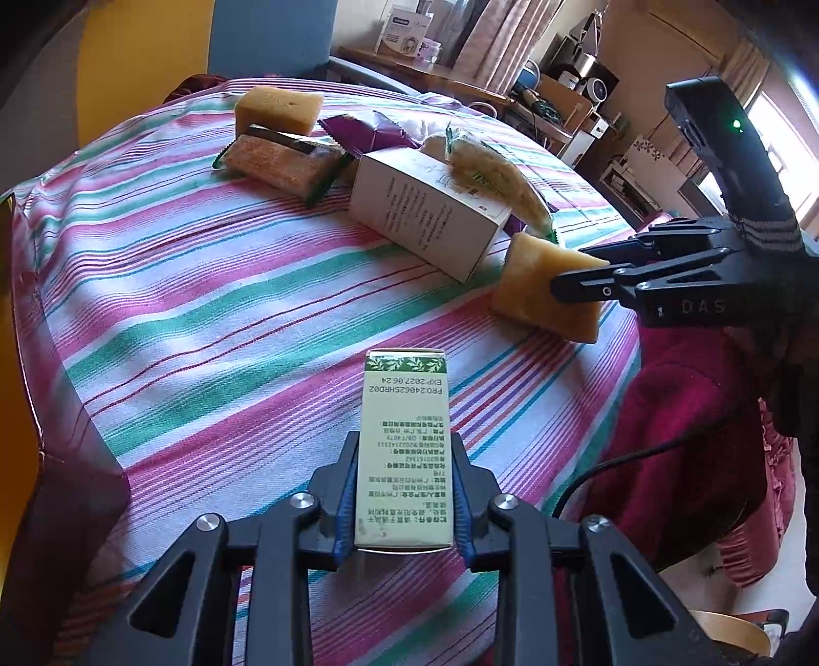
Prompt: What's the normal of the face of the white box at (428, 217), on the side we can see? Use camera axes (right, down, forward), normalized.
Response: [-0.45, 0.58, -0.68]

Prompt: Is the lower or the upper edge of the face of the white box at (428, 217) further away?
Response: Lower.

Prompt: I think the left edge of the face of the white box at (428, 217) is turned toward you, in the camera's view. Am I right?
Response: No.

